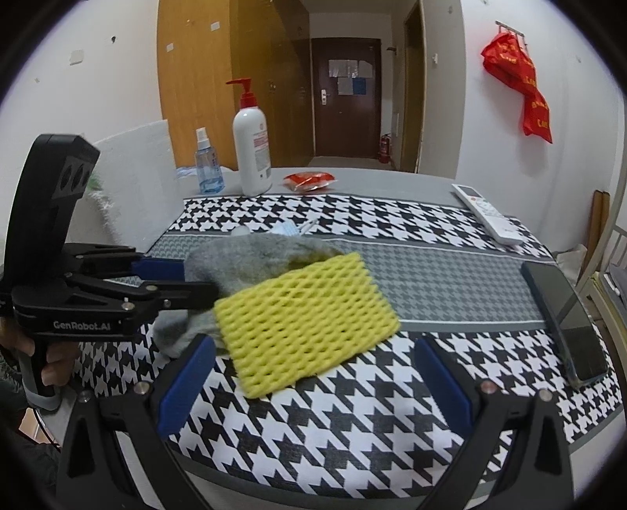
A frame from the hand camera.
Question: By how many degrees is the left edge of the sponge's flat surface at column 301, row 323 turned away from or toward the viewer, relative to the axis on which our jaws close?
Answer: Toward the viewer by 10°

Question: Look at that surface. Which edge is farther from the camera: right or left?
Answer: The right edge

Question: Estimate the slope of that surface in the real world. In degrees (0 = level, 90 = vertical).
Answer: 24°

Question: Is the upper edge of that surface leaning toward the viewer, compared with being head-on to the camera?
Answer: No

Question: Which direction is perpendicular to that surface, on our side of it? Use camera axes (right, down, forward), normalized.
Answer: (0.18, -0.55, -0.82)

